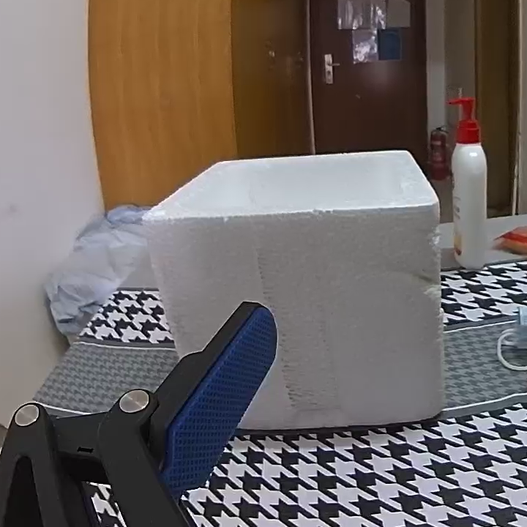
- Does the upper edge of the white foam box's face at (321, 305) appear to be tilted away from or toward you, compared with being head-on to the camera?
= toward
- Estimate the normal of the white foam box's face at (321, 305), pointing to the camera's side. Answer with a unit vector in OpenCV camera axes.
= (-0.18, 0.41, -0.89)
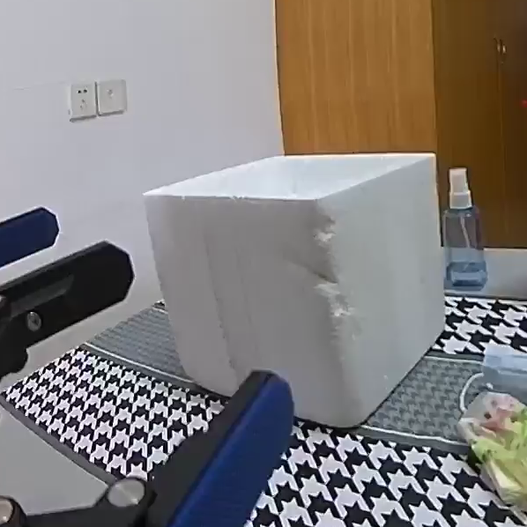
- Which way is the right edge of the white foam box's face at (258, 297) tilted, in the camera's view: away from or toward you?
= toward
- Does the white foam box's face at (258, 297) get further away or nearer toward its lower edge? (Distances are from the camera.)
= further away
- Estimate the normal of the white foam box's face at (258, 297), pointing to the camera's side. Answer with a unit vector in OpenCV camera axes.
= (-0.63, 0.32, -0.70)
